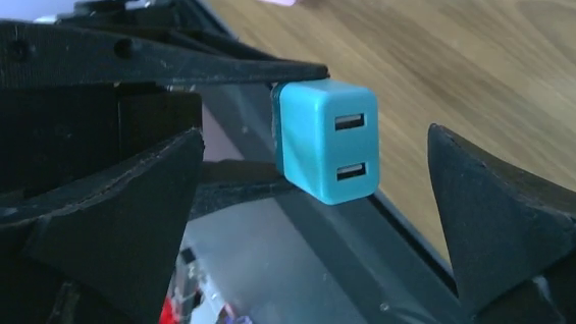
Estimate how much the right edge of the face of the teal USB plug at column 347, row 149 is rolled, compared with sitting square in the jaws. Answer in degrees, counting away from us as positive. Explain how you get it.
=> Normal (right, down, forward): [0.31, 0.29, -0.91]
Line between the fingertips: [0.99, 0.00, -0.11]
Result: 24
